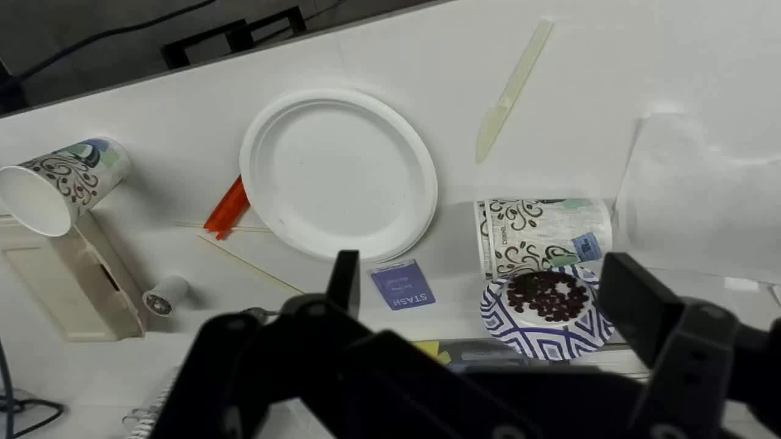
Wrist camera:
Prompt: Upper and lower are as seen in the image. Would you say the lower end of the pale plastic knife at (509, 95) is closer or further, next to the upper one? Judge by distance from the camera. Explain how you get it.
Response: Ends: lower (473, 161); upper (549, 20)
Axis, upper to lower (right, down, forward): [-0.33, 0.75, 0.57]
Result: Further

